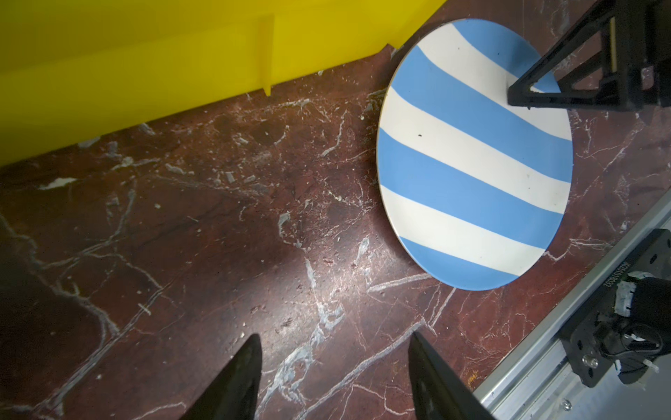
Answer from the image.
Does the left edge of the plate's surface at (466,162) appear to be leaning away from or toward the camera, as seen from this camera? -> toward the camera
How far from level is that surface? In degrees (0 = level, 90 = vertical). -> 1 degree
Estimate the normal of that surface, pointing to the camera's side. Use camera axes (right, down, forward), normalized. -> (0.28, 0.06, -0.96)
